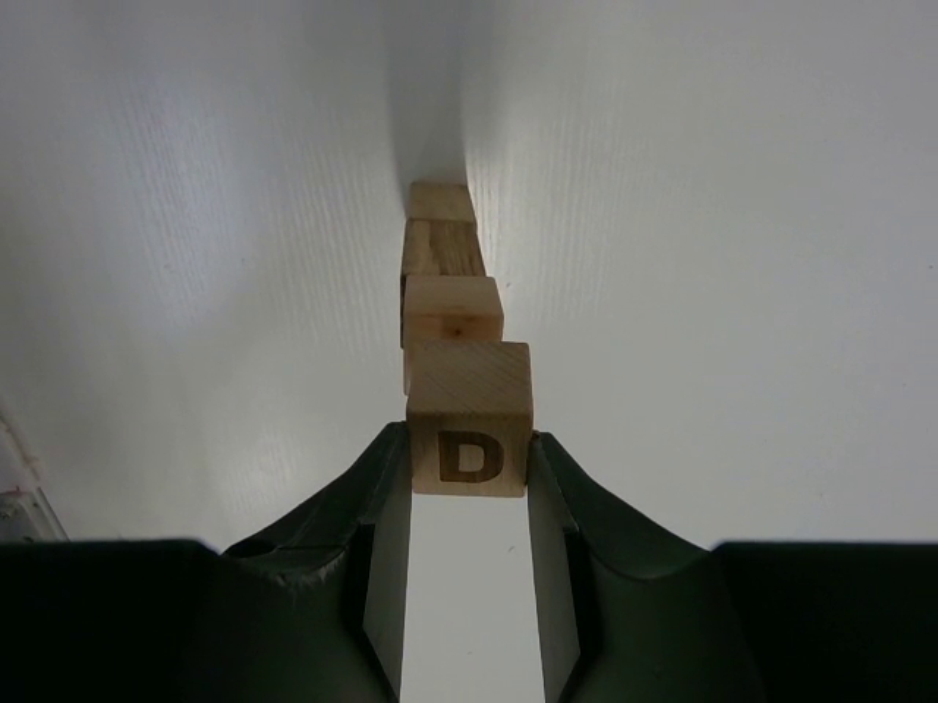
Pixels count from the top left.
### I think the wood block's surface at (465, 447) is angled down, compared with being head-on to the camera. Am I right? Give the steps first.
Normal (right, down, forward): x=-0.05, y=0.55, z=-0.83
Result: yep

